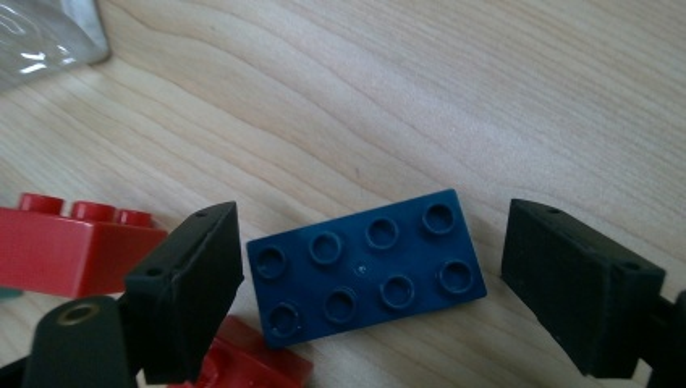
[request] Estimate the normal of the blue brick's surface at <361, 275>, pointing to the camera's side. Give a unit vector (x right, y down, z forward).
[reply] [-0.07, -0.18, -0.98]
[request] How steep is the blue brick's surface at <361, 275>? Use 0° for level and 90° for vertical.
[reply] 1 degree
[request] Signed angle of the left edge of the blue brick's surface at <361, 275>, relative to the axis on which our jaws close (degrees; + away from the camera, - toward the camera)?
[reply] 5
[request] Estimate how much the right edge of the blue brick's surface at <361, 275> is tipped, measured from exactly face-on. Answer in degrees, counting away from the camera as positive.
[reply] -1
